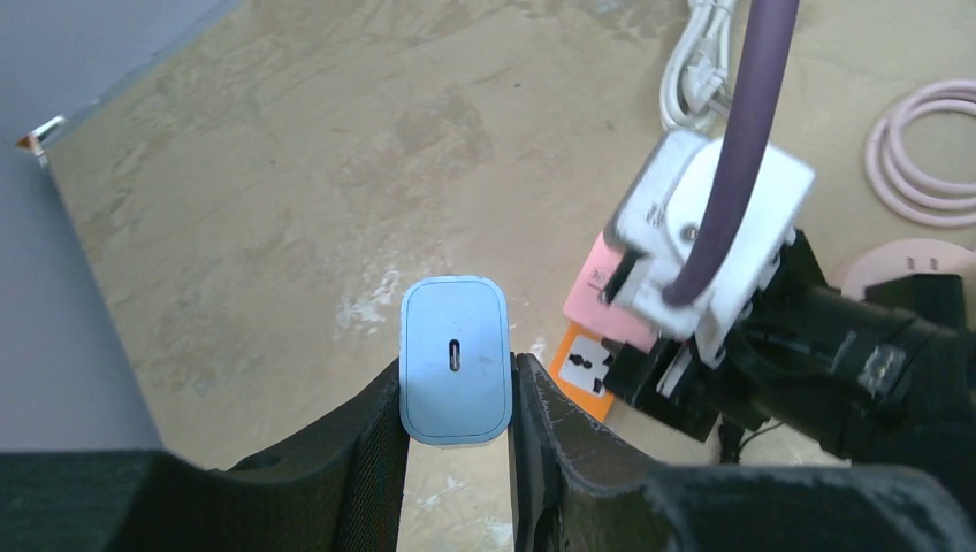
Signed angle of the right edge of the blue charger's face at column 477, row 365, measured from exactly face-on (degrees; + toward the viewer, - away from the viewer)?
-2
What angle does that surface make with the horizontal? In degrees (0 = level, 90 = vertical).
19°
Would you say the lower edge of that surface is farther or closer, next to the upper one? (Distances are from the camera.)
closer
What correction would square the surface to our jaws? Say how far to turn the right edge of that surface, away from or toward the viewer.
turn it 4° toward the viewer
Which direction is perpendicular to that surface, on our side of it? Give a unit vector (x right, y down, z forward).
(0.06, -0.35, -0.93)
